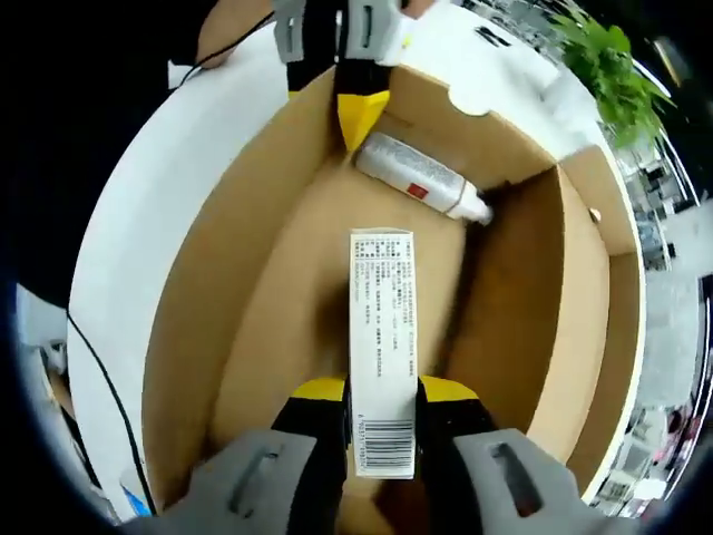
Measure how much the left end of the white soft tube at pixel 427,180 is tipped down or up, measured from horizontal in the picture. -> up by 29°
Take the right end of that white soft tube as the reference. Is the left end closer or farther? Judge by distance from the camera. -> closer
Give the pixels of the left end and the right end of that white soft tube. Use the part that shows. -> 360,148 and 490,219
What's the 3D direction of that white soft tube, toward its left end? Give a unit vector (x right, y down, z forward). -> [-0.91, -0.41, -0.08]
